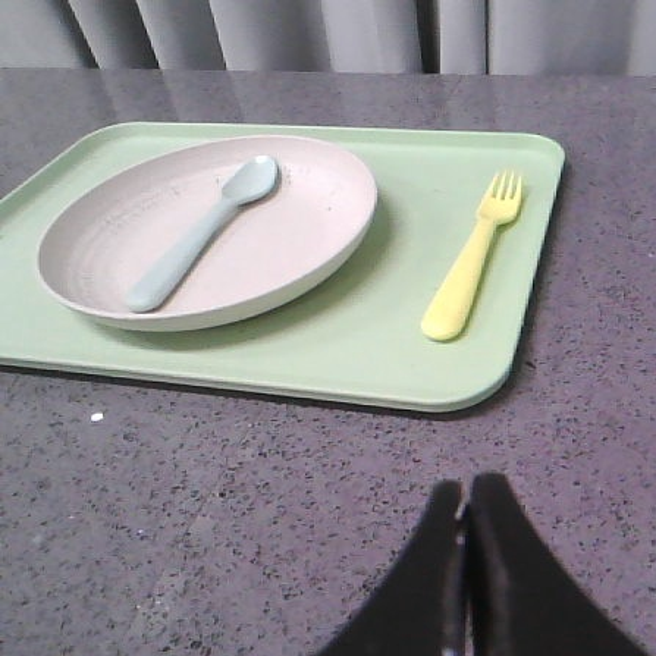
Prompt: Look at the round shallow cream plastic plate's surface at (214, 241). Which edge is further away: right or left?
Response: left

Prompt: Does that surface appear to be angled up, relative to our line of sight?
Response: yes

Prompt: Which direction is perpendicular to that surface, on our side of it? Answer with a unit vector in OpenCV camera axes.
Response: x=-0.08, y=-0.73, z=-0.68

